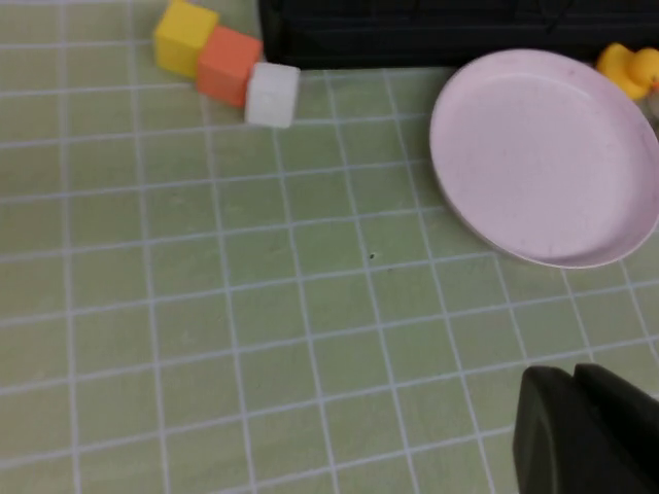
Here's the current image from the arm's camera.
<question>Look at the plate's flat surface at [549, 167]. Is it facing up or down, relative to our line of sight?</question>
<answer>Up</answer>
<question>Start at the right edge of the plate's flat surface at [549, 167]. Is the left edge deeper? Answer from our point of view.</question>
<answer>No</answer>
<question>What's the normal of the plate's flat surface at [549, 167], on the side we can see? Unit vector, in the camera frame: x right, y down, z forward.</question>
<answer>[0.17, -0.37, -0.91]</answer>
